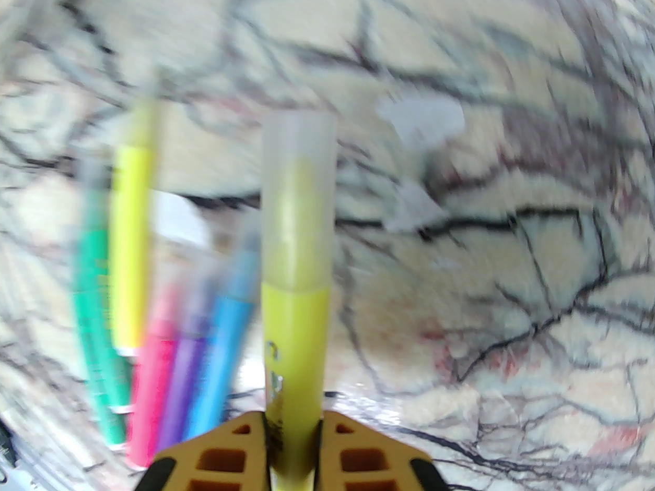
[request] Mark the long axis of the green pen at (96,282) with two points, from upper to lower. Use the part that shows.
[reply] (95,147) and (120,413)
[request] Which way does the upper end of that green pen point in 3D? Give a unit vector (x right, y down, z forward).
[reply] x=-0.07, y=-1.00, z=-0.01
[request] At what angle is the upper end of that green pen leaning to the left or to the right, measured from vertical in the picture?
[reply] Left by 5°
